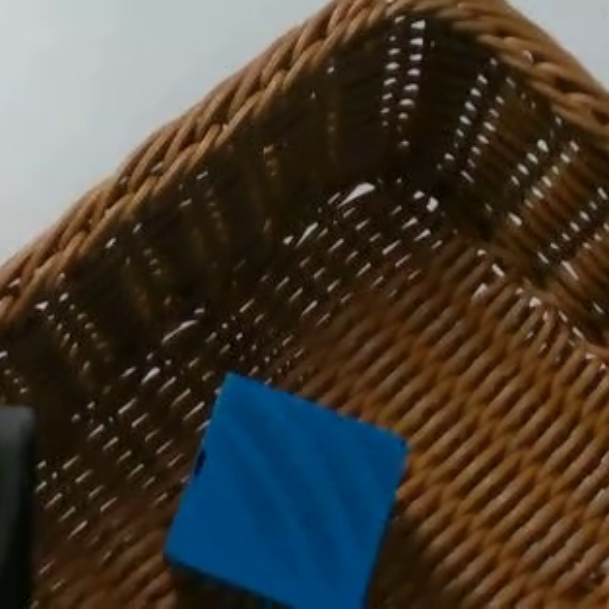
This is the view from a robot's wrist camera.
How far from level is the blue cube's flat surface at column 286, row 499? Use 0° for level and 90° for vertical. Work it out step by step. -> Normal (right, down, forward): (0.07, -0.37, -0.93)
Up: (0.11, -0.32, -0.94)
Result: 3°.
